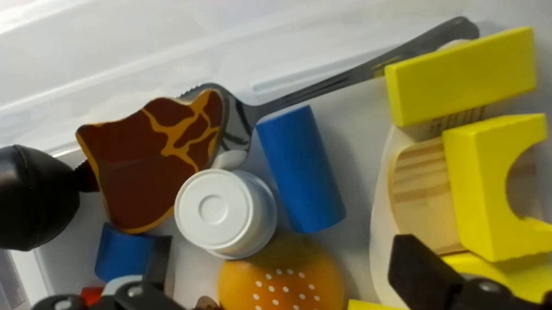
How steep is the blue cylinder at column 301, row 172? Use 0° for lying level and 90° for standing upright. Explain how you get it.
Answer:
Ends: upper column 279, row 114; lower column 322, row 230
Axis, lower to upper (right, down, forward): (-0.35, -0.94, 0.04)
Up: (0.02, 0.05, -1.00)
Result: 6 deg.
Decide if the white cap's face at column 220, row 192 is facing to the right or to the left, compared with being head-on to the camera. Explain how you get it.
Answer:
Normal (right, down, forward): (-0.08, -0.12, -0.99)
Result: Left.
